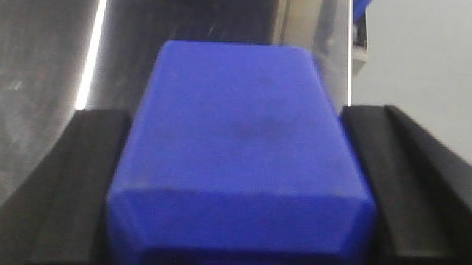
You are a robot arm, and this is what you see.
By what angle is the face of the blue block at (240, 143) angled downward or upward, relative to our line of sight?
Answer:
up by 52 deg
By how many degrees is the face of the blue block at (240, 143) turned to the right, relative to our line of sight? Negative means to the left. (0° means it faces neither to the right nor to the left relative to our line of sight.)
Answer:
1
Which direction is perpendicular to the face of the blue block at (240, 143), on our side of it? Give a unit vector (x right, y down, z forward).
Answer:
[0.00, -0.80, -0.60]
